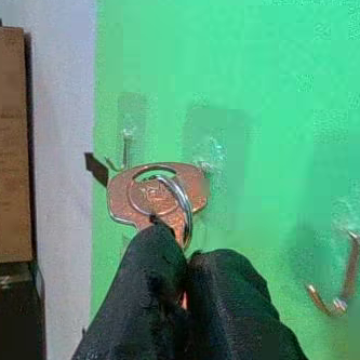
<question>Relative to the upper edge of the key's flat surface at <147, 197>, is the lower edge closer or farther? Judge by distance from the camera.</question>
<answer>Closer</answer>
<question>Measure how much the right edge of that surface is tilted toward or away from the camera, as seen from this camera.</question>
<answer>3 degrees away from the camera</answer>
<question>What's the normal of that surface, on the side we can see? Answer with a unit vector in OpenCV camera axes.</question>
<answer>(0.10, -0.62, -0.78)</answer>
